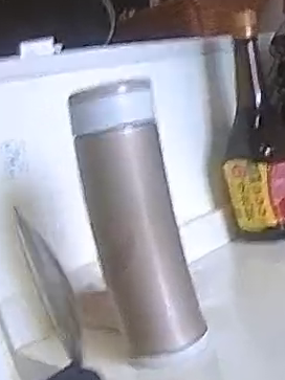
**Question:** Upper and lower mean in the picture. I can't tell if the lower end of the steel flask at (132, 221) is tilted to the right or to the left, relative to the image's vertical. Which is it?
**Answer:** Right

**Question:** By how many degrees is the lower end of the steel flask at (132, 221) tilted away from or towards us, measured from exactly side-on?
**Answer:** Away by 8°

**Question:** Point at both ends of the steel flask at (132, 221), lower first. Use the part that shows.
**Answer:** (176, 354) and (103, 84)

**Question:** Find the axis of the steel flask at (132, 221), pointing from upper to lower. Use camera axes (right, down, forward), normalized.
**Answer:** [0.25, 0.96, 0.09]

